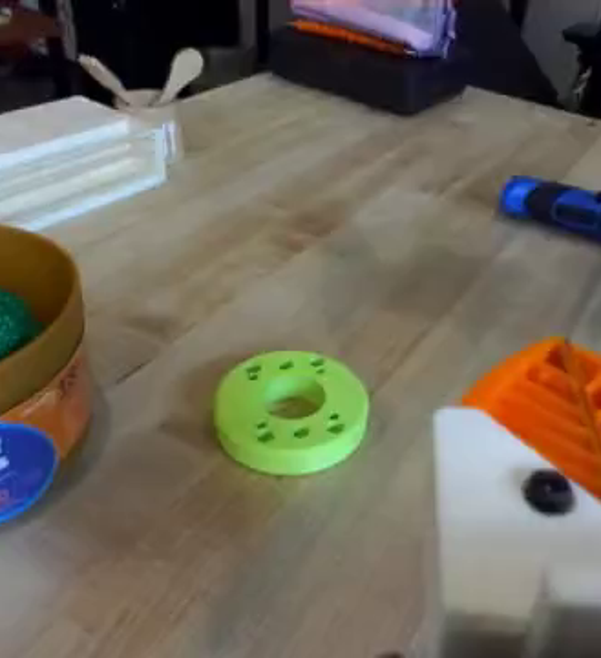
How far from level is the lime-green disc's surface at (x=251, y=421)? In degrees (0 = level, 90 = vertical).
1 degree
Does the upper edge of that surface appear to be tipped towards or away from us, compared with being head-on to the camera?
away
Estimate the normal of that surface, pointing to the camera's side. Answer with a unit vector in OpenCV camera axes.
[0.01, -0.80, -0.59]
